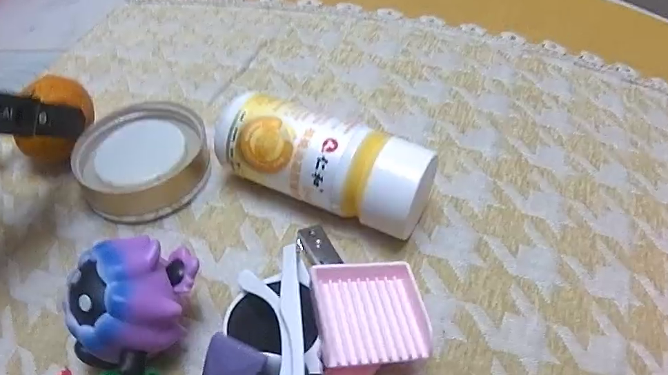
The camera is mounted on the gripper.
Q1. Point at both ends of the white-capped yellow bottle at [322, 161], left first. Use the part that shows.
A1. [216, 123] and [426, 202]

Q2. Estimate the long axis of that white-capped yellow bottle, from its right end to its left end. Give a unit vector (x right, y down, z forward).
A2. x=-0.89, y=-0.35, z=0.29

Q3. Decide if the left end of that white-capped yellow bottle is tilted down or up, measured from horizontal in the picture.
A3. Up.

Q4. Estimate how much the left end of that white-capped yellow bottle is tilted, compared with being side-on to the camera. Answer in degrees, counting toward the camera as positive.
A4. -20

